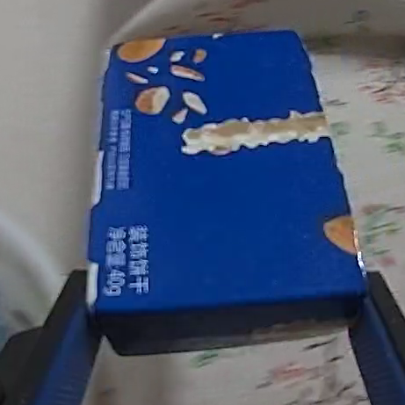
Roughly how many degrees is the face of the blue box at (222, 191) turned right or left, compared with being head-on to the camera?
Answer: 0°
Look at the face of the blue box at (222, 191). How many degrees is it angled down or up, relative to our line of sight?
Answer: 37° up
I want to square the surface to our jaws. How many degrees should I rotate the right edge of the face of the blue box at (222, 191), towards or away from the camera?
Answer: 0°
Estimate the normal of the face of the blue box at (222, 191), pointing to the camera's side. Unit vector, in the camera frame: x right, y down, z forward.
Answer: x=-0.02, y=-0.59, z=-0.81
